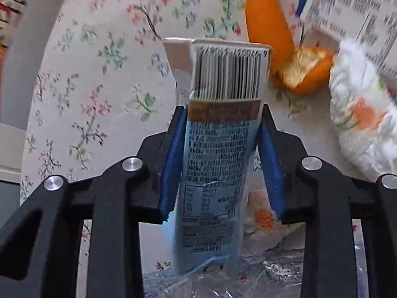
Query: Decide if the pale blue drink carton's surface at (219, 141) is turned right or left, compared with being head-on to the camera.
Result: right
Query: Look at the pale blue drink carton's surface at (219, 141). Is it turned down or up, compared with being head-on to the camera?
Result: down
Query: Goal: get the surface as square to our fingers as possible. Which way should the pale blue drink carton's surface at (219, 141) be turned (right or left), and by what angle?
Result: turn it left by 16 deg
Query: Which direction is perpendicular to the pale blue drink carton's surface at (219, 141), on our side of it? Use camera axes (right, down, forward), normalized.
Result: x=0.20, y=0.44, z=-0.87
